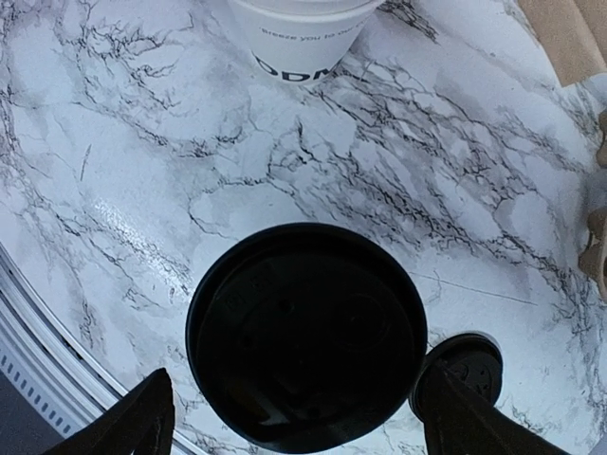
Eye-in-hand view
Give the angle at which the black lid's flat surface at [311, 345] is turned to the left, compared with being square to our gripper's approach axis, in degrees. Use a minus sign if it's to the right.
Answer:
-1
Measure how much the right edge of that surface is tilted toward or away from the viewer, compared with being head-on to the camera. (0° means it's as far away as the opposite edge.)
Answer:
away from the viewer by 4 degrees
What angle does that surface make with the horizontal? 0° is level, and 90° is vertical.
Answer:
3 degrees
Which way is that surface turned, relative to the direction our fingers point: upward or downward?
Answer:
upward
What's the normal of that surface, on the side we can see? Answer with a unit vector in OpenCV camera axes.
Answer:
x=0.04, y=0.00, z=-1.00
